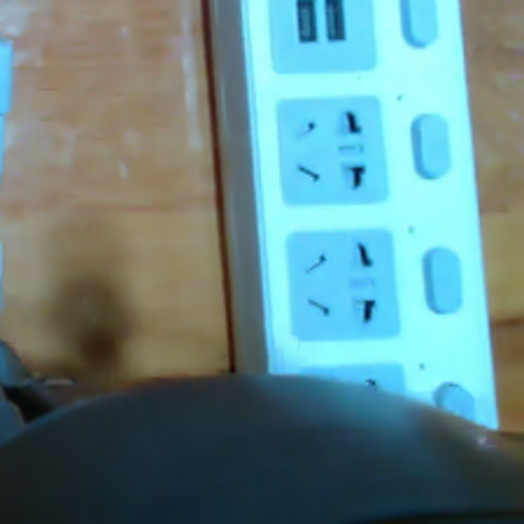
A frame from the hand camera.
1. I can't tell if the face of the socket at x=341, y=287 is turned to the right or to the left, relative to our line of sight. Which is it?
right
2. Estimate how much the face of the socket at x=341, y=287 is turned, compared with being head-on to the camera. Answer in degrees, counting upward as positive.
-4
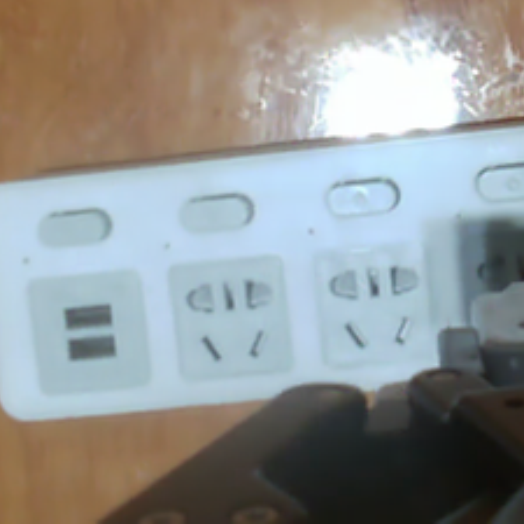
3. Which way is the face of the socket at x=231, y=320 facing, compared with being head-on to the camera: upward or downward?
down
